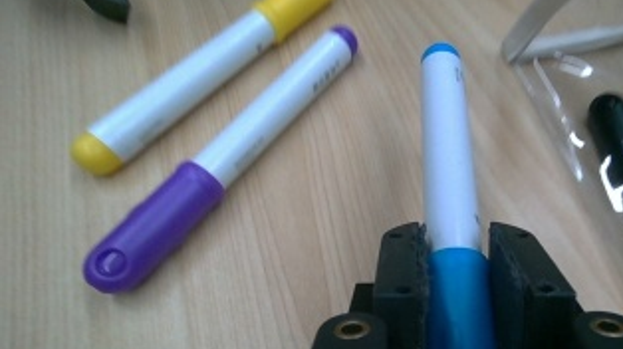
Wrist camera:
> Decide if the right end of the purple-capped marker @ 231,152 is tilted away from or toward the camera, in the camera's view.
Away from the camera
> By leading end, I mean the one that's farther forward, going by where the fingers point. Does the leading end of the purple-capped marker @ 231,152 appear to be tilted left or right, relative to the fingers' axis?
Right
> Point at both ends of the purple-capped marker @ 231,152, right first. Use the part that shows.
353,34 and 94,286
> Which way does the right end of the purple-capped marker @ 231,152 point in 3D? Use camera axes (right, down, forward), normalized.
x=0.60, y=-0.70, z=0.39
